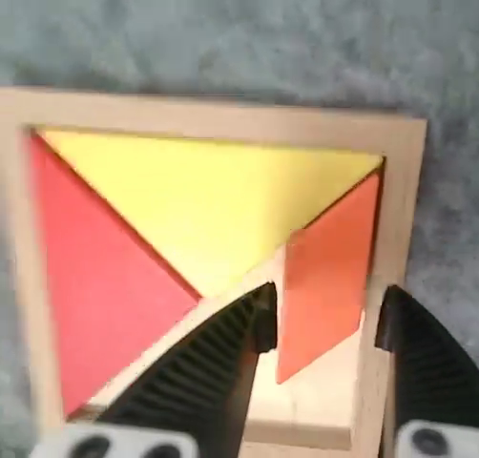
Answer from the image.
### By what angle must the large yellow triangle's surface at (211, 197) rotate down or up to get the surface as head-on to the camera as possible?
Turn it up by 13 deg.

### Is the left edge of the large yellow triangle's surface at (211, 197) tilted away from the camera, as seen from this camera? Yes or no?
Yes.

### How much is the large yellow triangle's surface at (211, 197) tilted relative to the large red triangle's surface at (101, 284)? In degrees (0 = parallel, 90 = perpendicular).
1 deg.

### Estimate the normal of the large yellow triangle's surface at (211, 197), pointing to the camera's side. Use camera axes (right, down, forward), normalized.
[-0.21, 0.28, -0.94]

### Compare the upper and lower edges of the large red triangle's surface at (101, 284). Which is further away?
The lower edge.

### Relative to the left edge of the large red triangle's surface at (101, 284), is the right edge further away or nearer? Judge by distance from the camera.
Nearer.

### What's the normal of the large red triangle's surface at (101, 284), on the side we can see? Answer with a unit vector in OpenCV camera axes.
[-0.22, 0.29, -0.93]

